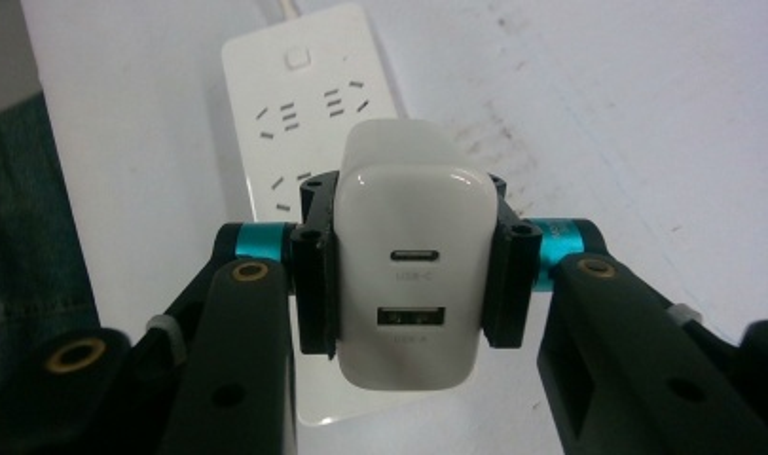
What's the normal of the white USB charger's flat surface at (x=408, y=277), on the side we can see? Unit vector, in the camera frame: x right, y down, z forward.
x=0.02, y=0.35, z=-0.94
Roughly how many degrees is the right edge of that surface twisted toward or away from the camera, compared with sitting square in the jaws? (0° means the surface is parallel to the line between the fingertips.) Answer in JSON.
{"direction": "toward", "degrees": 1}
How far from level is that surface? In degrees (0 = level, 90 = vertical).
33 deg
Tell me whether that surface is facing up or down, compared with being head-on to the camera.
down
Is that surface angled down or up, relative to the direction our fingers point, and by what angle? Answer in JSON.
{"direction": "down", "degrees": 2}
